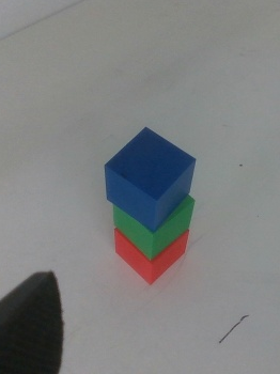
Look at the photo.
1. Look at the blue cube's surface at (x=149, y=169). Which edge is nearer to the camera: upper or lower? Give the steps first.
Normal (right, down, forward): [-0.02, -0.46, -0.89]
Result: The lower edge
